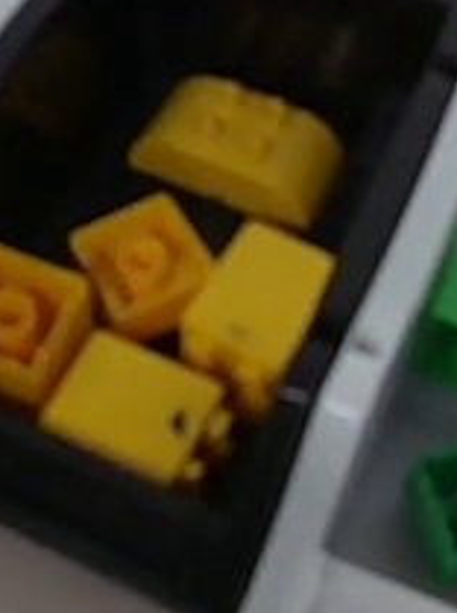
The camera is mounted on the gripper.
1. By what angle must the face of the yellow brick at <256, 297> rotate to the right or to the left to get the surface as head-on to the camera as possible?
turn it right by 2 degrees
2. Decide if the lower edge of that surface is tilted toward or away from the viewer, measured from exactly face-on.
toward
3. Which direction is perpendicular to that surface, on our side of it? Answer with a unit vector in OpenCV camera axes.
(-0.05, -0.55, -0.83)
